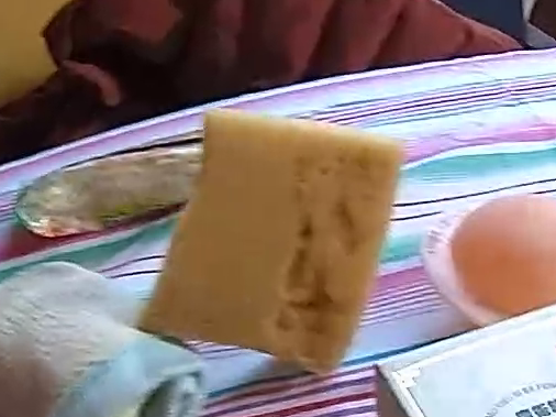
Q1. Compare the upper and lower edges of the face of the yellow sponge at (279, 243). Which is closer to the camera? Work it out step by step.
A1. Normal (right, down, forward): (0.21, 0.13, -0.97)
Result: The upper edge.

